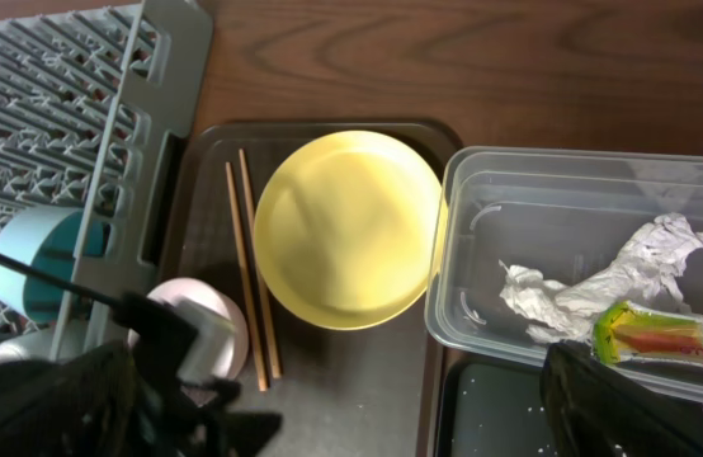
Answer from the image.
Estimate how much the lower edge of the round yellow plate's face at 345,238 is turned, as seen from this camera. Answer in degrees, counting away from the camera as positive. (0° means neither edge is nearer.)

-10

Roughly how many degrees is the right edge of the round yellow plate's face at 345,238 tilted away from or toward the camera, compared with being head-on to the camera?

17 degrees toward.

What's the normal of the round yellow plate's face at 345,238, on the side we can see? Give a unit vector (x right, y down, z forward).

(-0.27, -0.19, -0.94)

